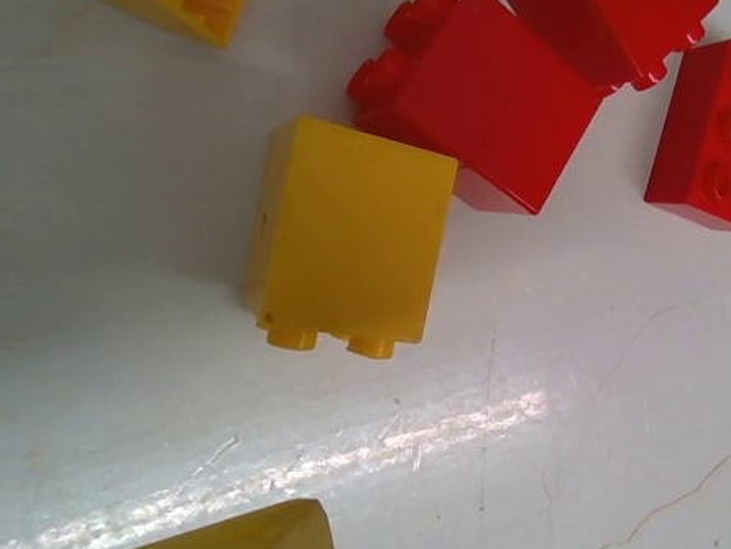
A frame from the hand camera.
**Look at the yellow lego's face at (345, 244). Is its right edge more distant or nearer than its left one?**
more distant

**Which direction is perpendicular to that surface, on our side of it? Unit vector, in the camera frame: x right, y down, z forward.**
[0.25, 0.12, -0.96]

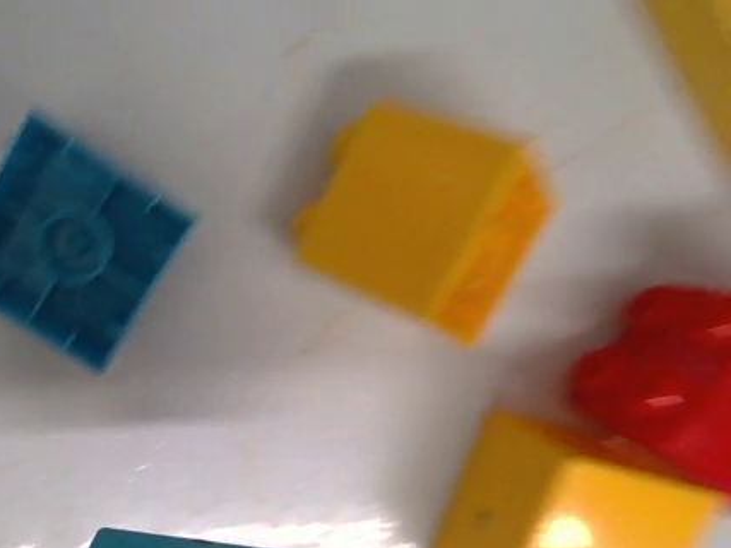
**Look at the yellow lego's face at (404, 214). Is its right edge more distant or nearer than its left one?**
nearer

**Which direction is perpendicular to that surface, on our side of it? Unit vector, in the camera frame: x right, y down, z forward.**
[-0.36, -0.21, -0.91]

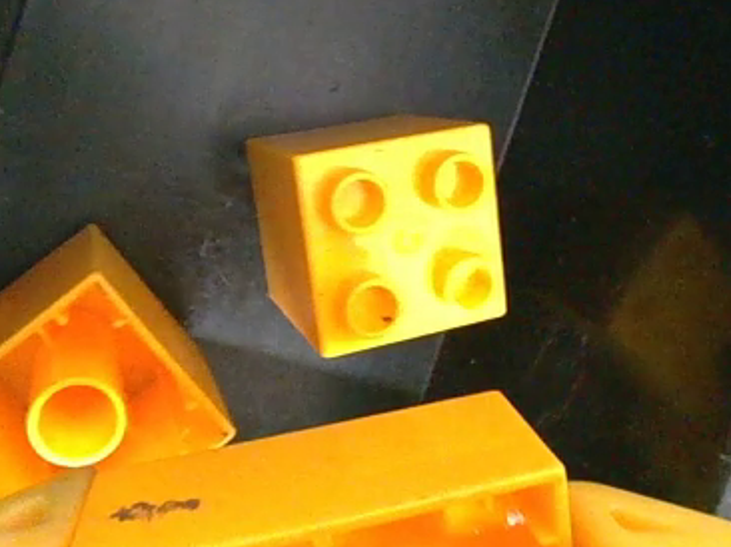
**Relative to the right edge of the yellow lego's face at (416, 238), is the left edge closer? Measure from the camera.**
yes

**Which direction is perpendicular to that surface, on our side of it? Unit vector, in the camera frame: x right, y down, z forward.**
[0.31, 0.18, -0.94]

